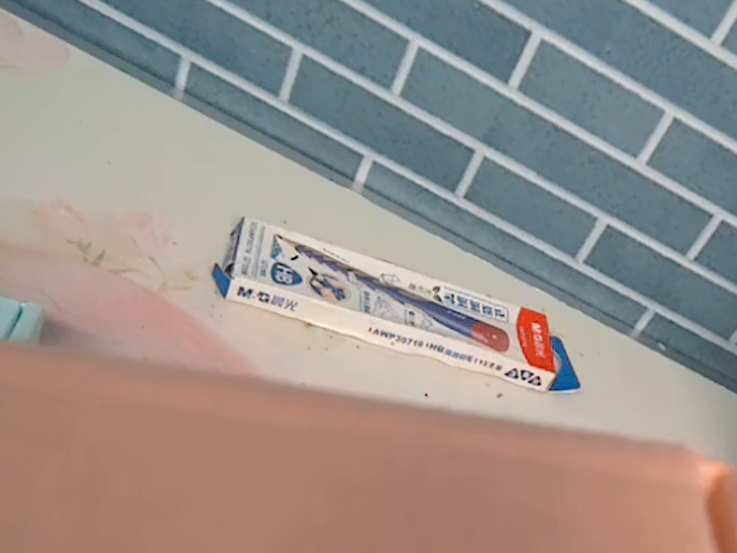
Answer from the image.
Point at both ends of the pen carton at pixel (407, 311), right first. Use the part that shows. (583, 369) and (220, 249)
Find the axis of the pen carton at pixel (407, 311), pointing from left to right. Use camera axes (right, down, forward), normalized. x=0.94, y=0.30, z=0.17
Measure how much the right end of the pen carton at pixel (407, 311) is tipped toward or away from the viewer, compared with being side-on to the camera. 13 degrees away
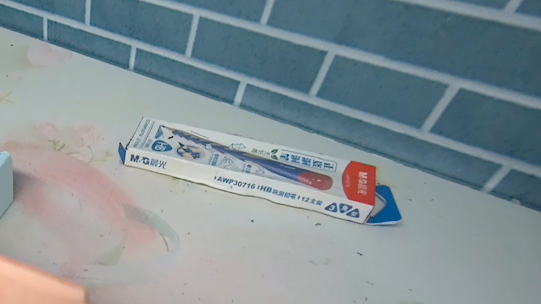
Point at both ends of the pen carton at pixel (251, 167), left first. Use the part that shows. (122, 135) and (407, 207)
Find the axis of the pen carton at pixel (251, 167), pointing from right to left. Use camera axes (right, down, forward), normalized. x=-0.95, y=-0.30, z=-0.05
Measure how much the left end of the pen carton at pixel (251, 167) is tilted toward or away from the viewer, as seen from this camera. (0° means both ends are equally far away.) 2 degrees toward
